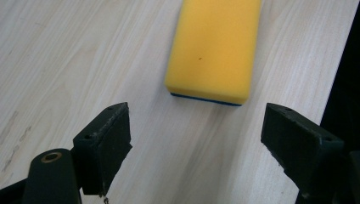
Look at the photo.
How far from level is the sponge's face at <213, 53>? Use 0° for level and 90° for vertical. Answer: 1°
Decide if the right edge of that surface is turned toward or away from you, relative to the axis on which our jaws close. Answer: toward me
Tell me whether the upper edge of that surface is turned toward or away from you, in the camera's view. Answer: away from me
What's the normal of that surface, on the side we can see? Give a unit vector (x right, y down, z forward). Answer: x=-0.15, y=-0.21, z=-0.97
